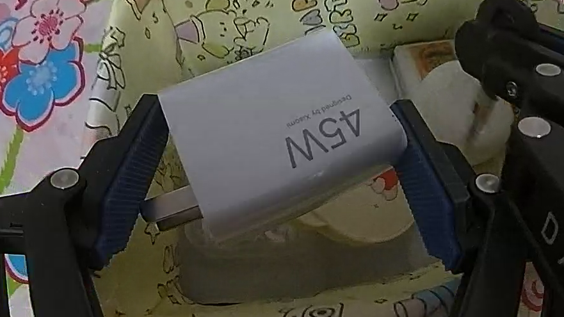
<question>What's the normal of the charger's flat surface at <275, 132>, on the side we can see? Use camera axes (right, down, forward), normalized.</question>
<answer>(0.03, -0.29, -0.96)</answer>
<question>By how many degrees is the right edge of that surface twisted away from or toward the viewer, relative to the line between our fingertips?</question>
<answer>0 degrees.</answer>
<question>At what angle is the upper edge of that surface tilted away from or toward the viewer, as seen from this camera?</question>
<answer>Away from the viewer by 21 degrees.</answer>
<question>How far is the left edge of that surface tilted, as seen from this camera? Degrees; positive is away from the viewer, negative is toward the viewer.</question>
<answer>-1</answer>
